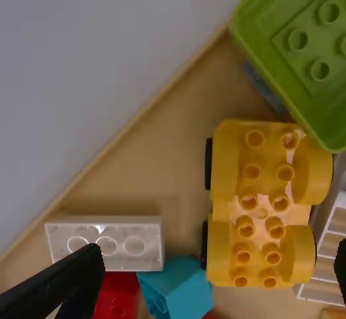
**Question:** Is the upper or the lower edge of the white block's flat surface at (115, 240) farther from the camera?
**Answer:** lower

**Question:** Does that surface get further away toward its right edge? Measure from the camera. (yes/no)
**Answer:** no

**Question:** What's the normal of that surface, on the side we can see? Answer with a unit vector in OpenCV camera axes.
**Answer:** [-0.15, 0.23, -0.96]

